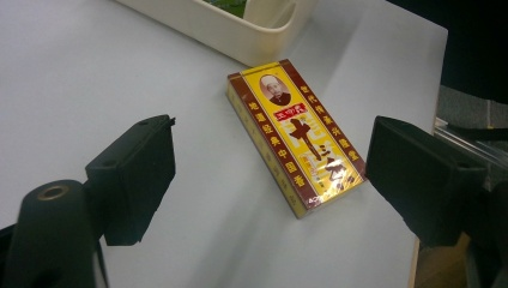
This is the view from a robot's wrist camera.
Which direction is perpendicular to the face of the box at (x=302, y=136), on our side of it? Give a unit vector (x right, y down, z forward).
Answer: (0.15, -0.49, -0.86)
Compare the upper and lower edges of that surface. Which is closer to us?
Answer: The lower edge
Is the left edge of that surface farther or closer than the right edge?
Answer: Closer
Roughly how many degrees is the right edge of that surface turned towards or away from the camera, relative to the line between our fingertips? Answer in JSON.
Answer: {"direction": "away", "degrees": 9}
